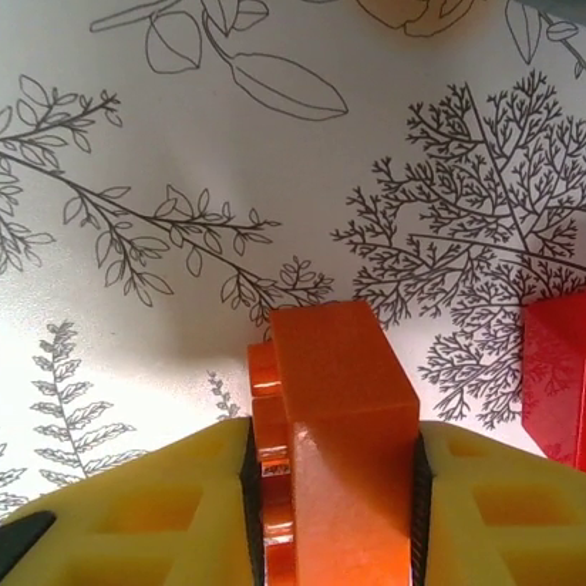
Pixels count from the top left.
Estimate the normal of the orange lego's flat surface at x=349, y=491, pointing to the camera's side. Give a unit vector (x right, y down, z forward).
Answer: (0.13, 0.40, -0.91)
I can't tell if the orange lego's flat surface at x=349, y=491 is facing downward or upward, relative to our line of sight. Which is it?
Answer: Down
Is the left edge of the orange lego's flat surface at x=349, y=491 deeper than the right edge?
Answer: Nope
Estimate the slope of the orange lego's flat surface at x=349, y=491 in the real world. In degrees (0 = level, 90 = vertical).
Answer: 3 degrees
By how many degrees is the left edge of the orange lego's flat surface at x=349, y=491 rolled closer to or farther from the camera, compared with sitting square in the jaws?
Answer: 11 degrees closer
